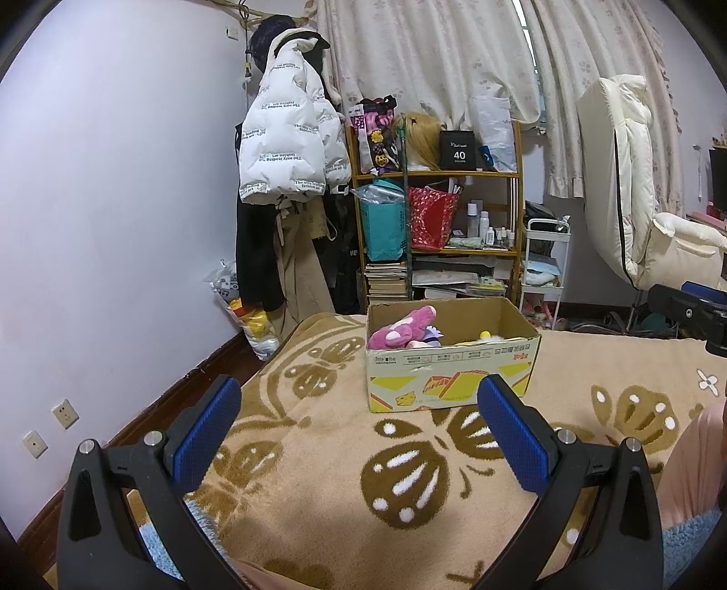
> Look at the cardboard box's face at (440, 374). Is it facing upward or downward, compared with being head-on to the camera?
Down
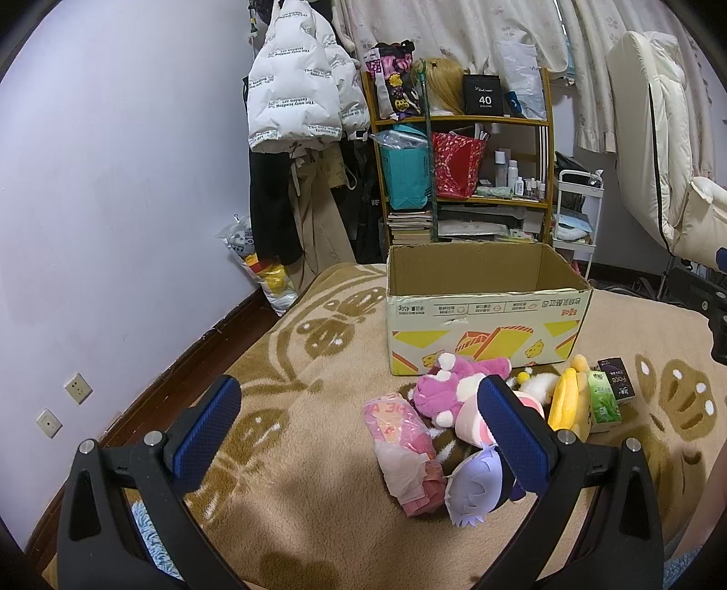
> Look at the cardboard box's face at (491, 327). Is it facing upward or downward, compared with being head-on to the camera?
Down
